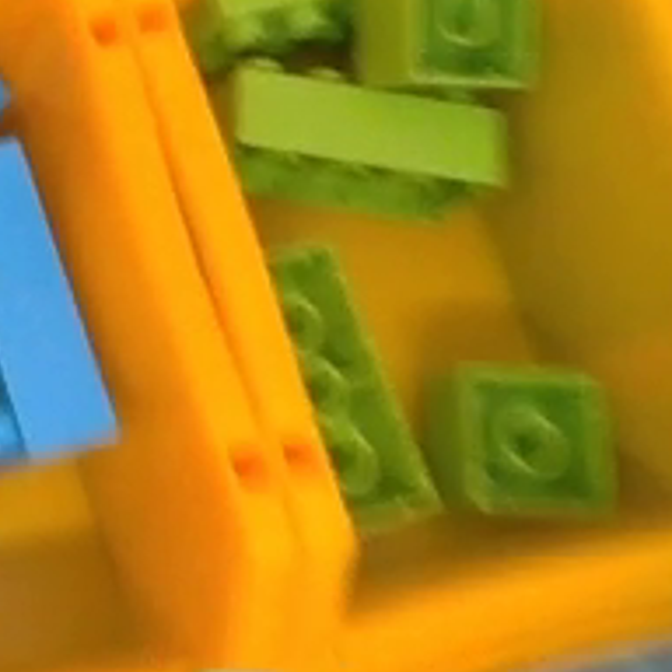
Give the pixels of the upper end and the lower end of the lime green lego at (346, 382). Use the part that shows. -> (293, 246) and (402, 525)
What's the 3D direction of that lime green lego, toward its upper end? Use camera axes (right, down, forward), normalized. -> (-0.34, -0.94, 0.07)
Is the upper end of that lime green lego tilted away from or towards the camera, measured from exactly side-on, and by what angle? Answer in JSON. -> {"direction": "away", "degrees": 2}
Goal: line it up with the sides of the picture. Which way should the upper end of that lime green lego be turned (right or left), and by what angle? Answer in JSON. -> {"turn": "right", "degrees": 21}
